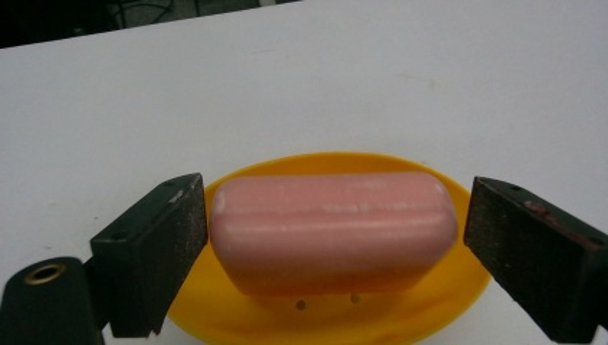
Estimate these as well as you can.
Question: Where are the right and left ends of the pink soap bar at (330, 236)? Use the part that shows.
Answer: (457, 228) and (210, 243)

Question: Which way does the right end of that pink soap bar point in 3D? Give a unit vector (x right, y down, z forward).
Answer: x=1.00, y=-0.05, z=0.04

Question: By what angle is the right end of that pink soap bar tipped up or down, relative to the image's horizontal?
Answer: up by 4 degrees

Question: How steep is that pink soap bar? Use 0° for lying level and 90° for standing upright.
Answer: 0 degrees

